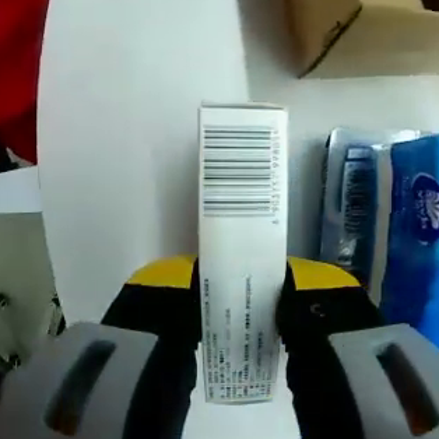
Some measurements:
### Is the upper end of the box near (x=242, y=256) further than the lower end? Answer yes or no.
No

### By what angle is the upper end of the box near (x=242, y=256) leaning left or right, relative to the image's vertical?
Right by 1°

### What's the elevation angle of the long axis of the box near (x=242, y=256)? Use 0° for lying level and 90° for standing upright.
1°

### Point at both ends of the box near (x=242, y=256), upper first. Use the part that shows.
(x=244, y=104) and (x=238, y=403)

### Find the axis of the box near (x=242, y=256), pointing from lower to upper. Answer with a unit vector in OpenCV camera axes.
[0.01, -0.98, -0.19]

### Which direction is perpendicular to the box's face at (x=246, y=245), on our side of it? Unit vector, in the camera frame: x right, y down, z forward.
[0.00, 0.18, -0.98]

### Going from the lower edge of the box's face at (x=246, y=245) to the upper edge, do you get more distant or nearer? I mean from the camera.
Nearer

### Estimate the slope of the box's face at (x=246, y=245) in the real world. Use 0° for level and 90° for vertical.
1°

